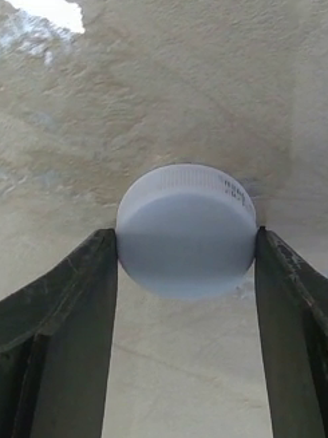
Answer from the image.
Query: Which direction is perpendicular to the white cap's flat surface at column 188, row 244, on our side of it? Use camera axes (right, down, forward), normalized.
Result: (-0.04, 0.50, -0.87)
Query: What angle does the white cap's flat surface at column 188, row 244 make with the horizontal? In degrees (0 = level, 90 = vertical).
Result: 7 degrees
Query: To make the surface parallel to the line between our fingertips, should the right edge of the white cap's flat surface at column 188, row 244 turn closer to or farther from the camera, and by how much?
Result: 0 degrees
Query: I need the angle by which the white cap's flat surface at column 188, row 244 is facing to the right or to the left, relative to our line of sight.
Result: 0 degrees
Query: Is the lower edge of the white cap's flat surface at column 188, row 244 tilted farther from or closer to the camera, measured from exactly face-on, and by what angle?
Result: farther by 32 degrees
